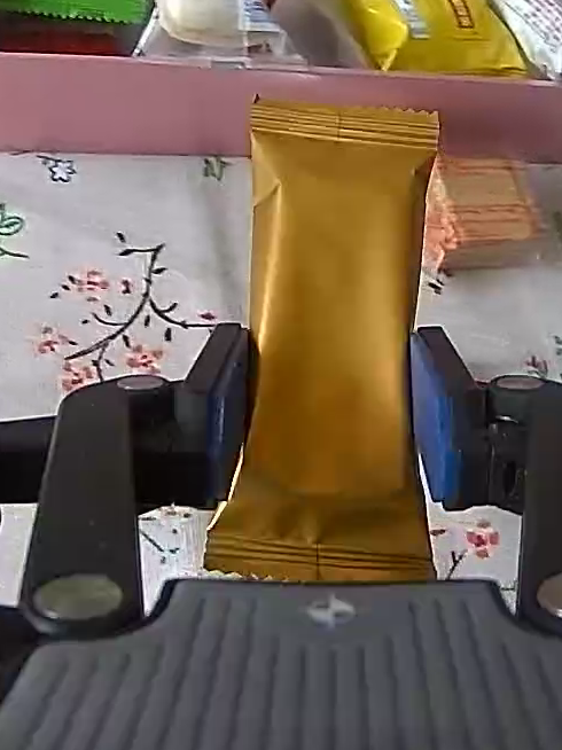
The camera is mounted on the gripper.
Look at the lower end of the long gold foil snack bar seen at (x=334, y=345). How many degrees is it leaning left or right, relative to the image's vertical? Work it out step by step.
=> Ends: lower (x=329, y=584); upper (x=339, y=105)
Result: 1 deg left.
